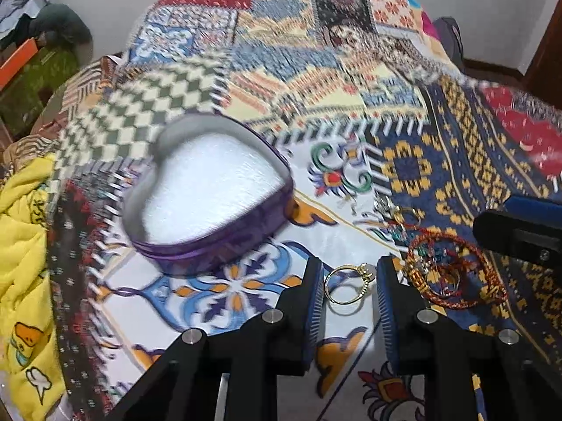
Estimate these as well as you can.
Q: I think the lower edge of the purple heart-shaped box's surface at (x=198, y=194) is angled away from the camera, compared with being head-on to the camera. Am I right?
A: No
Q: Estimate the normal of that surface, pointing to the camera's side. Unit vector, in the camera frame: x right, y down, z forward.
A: x=-0.05, y=-0.52, z=-0.85
